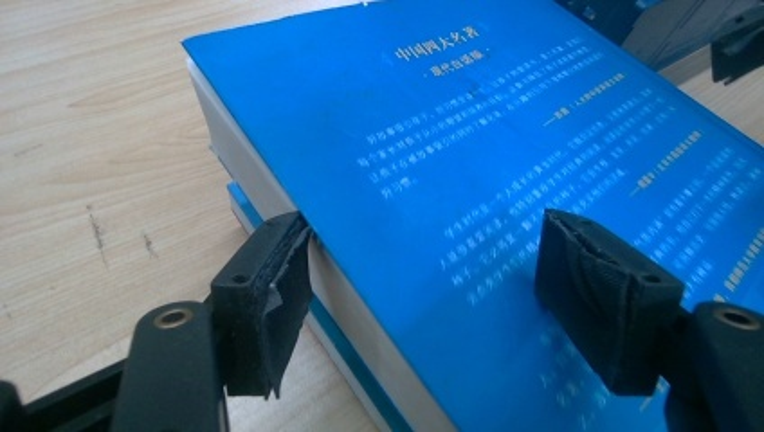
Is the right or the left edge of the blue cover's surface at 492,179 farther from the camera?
the right edge
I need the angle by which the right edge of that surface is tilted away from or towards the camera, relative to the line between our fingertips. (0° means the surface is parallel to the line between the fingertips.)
away from the camera by 8 deg
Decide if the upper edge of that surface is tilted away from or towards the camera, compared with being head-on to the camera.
away from the camera
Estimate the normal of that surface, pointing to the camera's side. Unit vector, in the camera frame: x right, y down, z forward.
x=0.13, y=-0.51, z=-0.85
